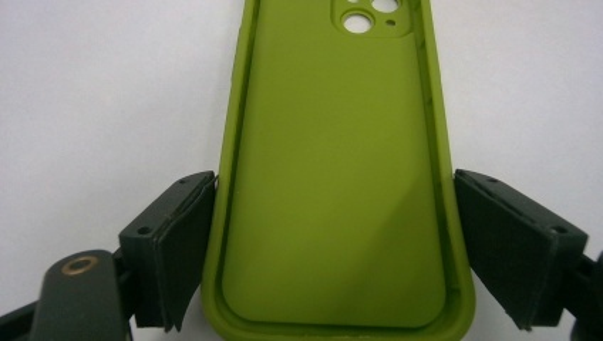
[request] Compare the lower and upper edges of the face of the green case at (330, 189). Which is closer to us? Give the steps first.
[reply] Normal (right, down, forward): (0.00, -0.37, -0.93)
Result: the lower edge
